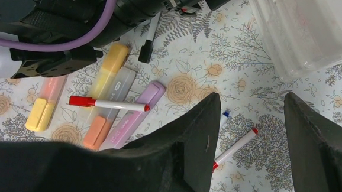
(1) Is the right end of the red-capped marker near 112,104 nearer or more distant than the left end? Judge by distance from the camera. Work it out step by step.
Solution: Ends: right 150,108; left 69,100
Axis, left to right (right, down, forward): (0.96, 0.12, -0.27)
Result: Nearer.
